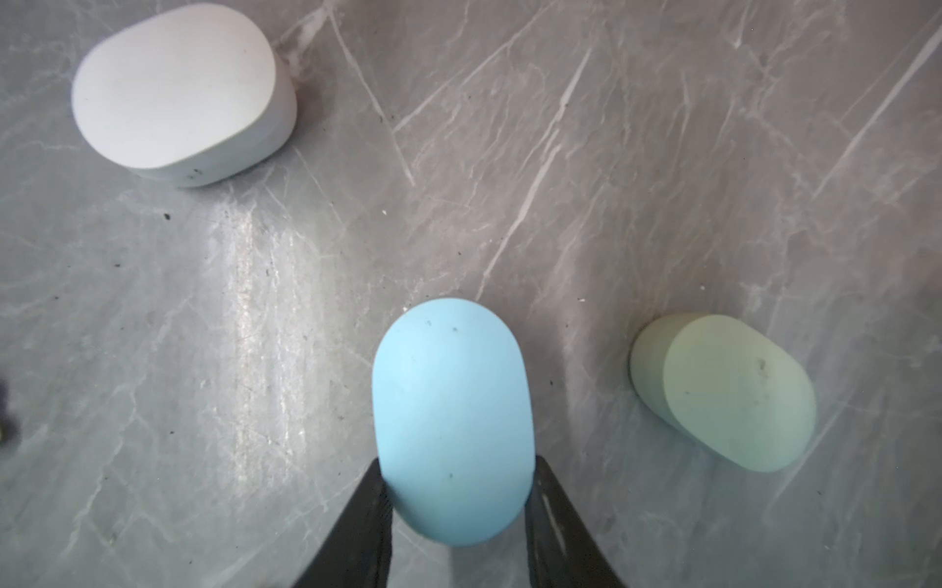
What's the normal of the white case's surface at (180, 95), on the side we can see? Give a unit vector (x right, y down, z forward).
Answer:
(0.15, 0.02, -0.99)
